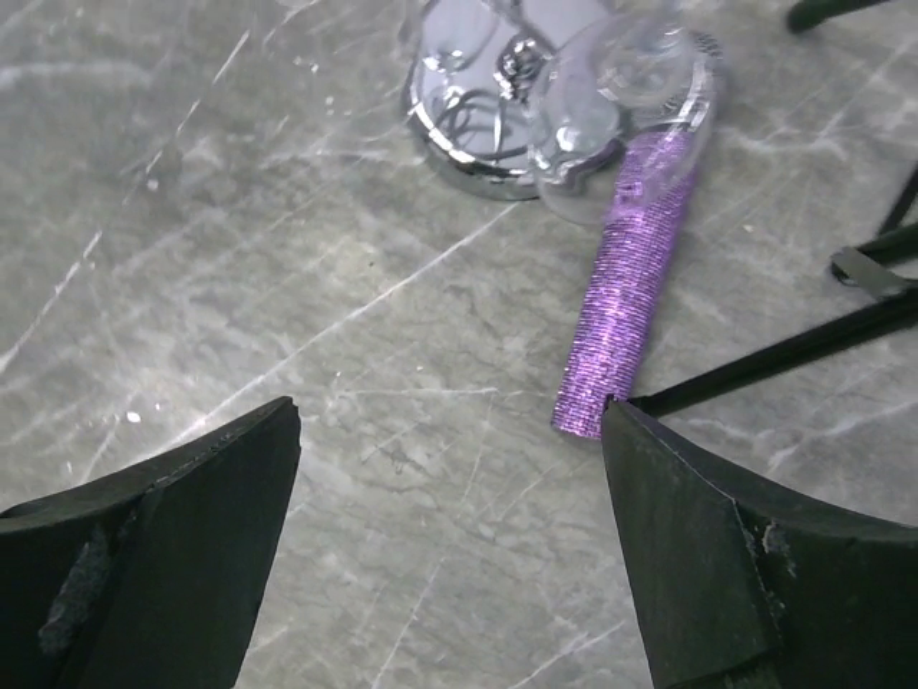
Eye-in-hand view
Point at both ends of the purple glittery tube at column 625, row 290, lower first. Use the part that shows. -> column 573, row 434 and column 681, row 132
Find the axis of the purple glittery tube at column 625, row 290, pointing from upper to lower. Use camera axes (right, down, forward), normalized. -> [-0.36, 0.93, -0.07]
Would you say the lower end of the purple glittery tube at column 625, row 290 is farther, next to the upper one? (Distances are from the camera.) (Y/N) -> N
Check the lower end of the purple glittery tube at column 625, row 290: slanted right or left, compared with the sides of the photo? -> left
